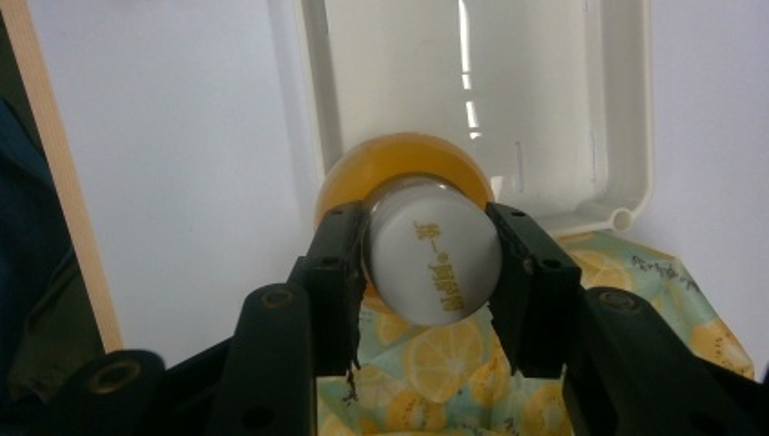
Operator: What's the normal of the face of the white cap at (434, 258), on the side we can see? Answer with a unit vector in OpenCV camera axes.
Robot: x=0.06, y=0.09, z=-0.99
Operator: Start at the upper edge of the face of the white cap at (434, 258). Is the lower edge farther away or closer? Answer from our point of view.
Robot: farther away
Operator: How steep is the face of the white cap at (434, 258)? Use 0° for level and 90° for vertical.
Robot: 5°
